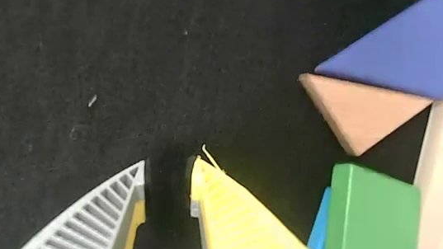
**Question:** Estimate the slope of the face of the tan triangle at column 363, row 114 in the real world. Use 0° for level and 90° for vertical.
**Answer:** 1 degree

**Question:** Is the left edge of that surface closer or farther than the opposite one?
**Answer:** closer

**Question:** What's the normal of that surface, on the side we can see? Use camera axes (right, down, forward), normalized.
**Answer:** (0.18, 0.01, -0.98)

